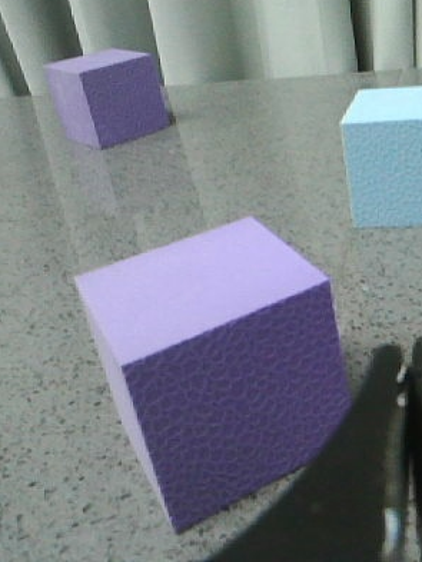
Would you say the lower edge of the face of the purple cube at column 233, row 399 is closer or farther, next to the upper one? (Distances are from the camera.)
Farther.
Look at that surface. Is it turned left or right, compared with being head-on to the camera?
Right.
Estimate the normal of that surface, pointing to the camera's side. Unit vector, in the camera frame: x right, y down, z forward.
(0.32, 0.38, -0.87)
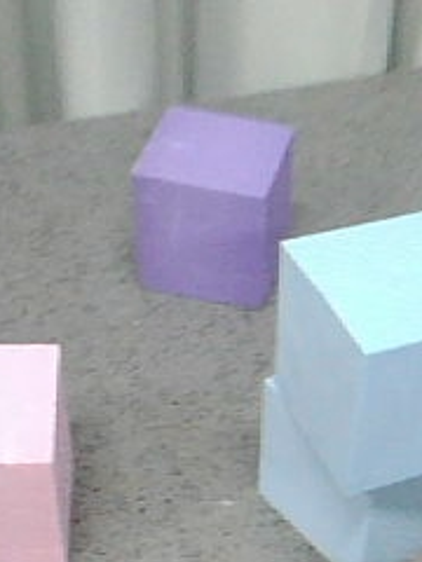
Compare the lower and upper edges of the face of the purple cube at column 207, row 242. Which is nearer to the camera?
The upper edge.
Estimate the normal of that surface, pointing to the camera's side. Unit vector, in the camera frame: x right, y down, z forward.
(-0.28, 0.58, -0.76)
